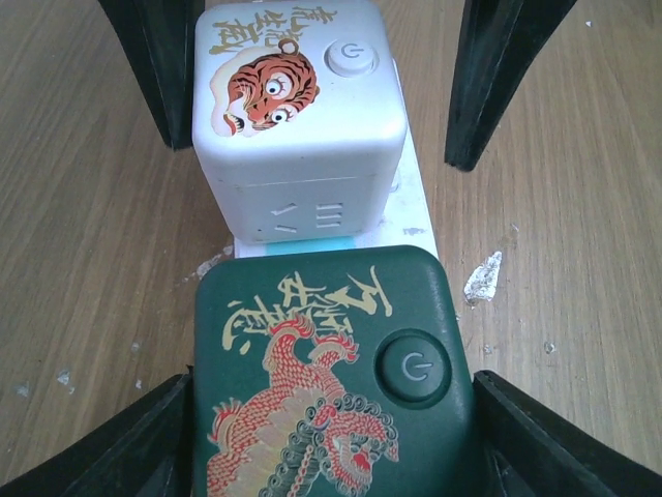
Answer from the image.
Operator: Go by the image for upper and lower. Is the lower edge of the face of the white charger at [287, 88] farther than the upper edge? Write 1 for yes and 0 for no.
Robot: 0
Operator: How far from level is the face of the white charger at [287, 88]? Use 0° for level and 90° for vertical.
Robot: 2°.
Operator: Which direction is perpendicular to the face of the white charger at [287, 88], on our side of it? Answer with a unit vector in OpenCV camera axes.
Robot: [0.03, -0.38, -0.92]
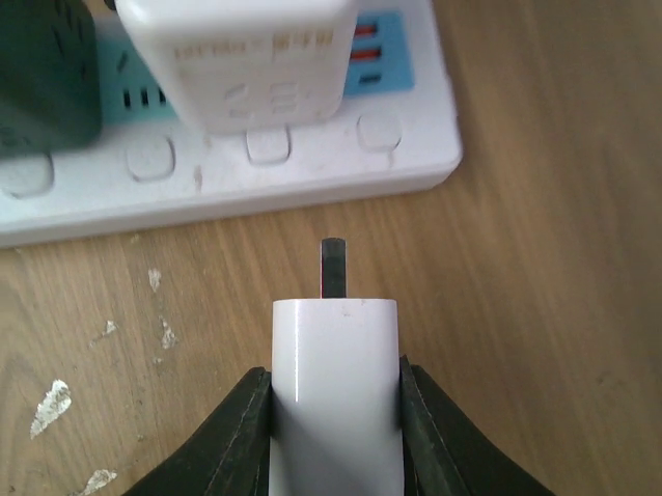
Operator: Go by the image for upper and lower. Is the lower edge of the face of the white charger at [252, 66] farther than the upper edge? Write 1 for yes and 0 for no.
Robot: 1
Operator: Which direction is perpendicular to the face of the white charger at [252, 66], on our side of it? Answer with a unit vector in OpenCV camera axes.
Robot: [0.16, 0.97, -0.16]
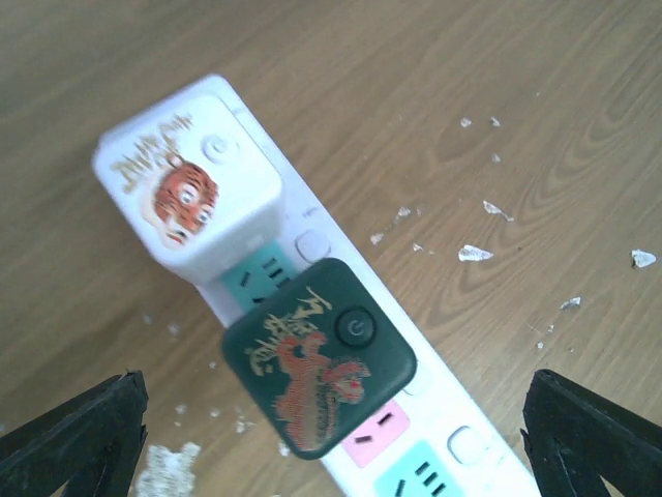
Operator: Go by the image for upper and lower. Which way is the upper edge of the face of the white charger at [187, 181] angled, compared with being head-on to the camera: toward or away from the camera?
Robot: Away.
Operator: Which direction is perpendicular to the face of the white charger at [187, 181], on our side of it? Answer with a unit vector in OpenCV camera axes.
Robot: [0.11, -0.23, -0.97]
